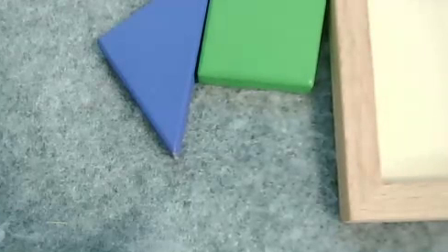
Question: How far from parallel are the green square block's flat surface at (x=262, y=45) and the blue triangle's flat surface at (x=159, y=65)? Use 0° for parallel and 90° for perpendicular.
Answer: 2 degrees

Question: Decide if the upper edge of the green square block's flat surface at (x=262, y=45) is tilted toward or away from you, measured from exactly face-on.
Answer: away

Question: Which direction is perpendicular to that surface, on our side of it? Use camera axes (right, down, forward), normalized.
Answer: (-0.01, -0.28, -0.96)

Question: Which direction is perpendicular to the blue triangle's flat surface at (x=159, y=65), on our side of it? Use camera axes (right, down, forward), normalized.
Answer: (0.00, -0.32, -0.95)

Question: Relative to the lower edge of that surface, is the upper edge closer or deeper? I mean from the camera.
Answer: deeper

